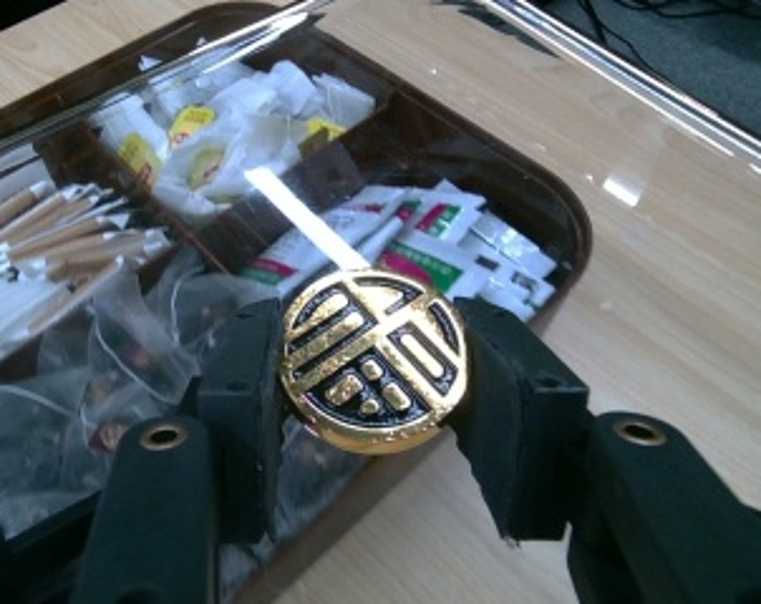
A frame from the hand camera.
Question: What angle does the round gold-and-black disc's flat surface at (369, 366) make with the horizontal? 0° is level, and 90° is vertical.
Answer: 4°.

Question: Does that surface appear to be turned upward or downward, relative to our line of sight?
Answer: Up.

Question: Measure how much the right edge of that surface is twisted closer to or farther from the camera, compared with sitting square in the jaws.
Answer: 4° closer.

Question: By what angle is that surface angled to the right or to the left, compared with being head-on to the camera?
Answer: 1° right.

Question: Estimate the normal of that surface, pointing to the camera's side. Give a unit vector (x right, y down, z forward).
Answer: [0.03, -0.47, -0.88]

